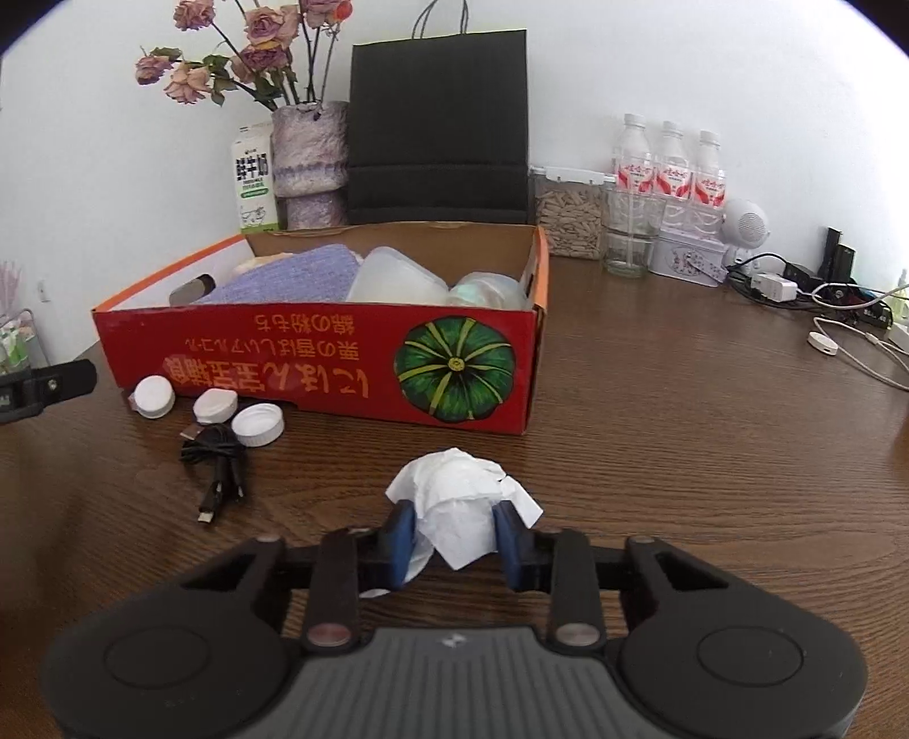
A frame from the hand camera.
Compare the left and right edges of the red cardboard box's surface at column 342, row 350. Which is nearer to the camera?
The right edge

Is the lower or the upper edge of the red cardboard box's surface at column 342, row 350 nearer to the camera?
The upper edge

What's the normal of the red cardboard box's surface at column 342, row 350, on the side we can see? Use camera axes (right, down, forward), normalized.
(-0.18, 0.52, -0.84)

